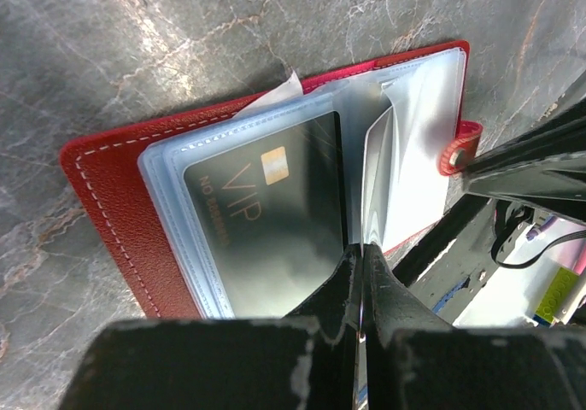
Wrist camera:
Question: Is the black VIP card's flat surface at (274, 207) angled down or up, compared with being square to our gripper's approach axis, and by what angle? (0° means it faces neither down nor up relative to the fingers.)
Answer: 14 deg up

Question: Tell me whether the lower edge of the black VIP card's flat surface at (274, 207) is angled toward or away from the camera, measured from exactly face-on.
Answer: Away from the camera

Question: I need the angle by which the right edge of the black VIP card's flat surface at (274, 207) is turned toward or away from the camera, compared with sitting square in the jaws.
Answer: 43 deg away from the camera

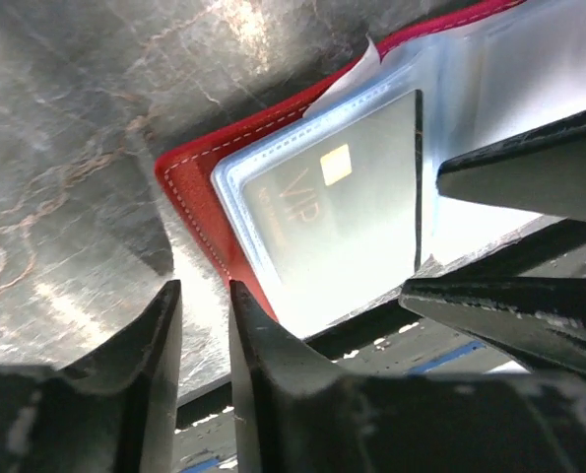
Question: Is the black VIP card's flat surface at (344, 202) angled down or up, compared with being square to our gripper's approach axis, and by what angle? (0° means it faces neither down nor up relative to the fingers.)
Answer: 10 deg up

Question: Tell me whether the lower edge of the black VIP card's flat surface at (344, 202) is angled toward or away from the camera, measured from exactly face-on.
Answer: Away from the camera

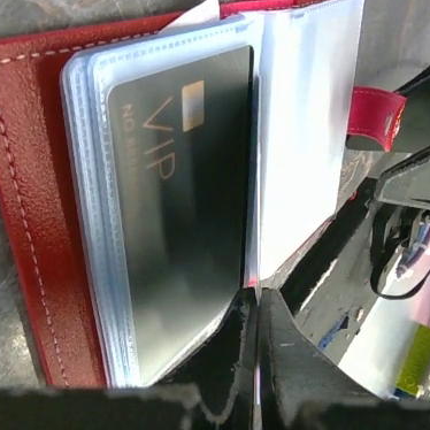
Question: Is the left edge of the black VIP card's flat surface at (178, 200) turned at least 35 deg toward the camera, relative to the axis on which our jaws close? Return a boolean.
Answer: True

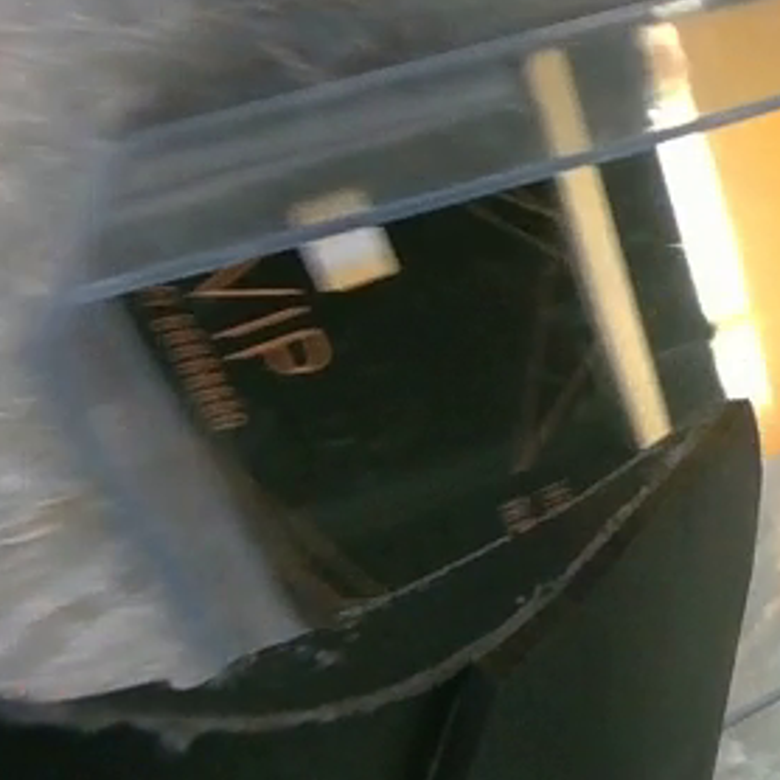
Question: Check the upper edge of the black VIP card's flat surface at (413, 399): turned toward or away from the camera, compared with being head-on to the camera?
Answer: Toward the camera

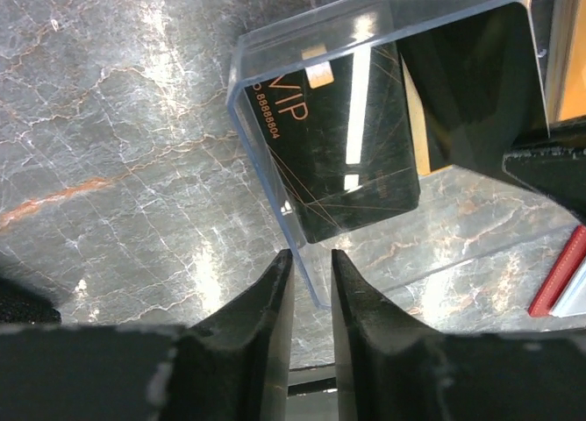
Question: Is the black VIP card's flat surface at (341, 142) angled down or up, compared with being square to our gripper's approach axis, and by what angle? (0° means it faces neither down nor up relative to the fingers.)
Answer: 15 deg up

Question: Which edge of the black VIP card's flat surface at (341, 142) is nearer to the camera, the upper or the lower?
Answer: The upper edge

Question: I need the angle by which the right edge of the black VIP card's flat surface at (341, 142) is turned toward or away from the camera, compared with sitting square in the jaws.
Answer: 9 deg away from the camera

